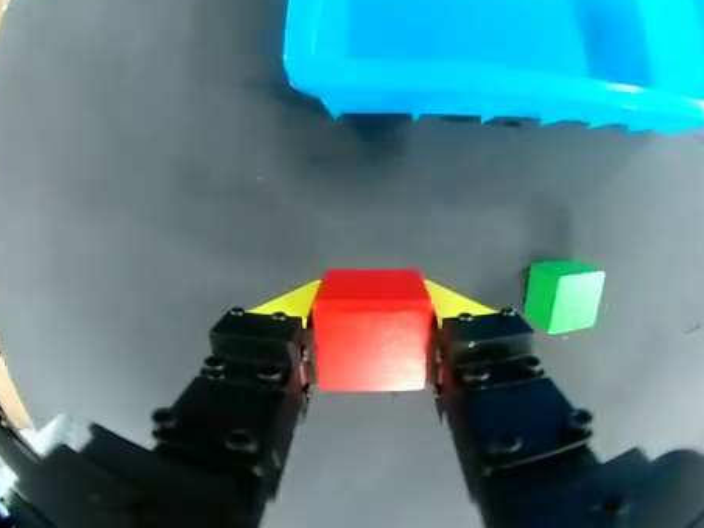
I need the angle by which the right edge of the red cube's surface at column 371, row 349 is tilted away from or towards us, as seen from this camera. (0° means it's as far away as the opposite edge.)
0 degrees.

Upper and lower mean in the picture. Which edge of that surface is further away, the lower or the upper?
The lower edge.

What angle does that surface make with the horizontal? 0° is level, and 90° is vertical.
2 degrees.

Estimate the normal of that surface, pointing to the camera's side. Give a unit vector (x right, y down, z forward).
x=-0.05, y=0.27, z=-0.96

